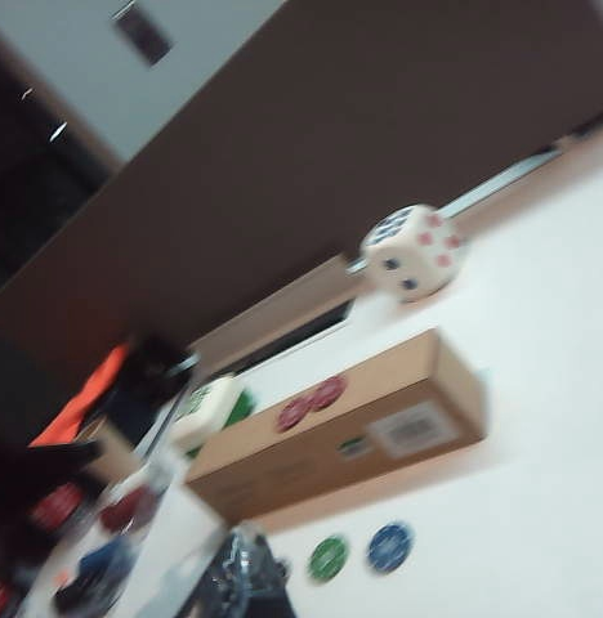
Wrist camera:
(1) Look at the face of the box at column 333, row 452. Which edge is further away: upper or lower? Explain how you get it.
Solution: Normal (right, down, forward): [-0.29, 0.53, -0.79]
Result: The lower edge.
